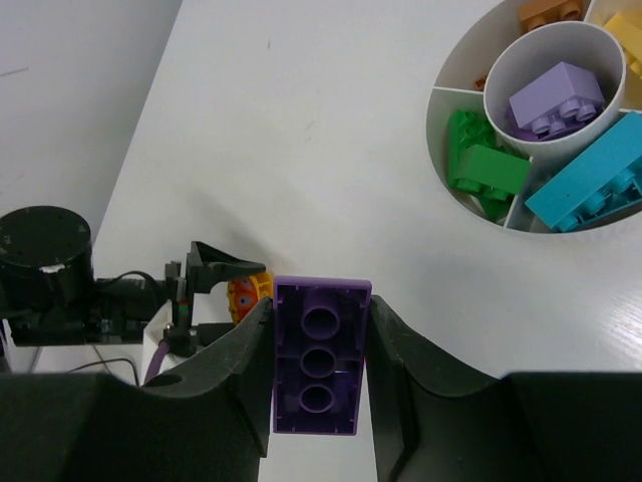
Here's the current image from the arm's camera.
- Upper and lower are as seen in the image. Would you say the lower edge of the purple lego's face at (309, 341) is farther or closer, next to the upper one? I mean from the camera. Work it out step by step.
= Normal (right, down, forward): x=0.00, y=0.31, z=-0.95
Result: farther
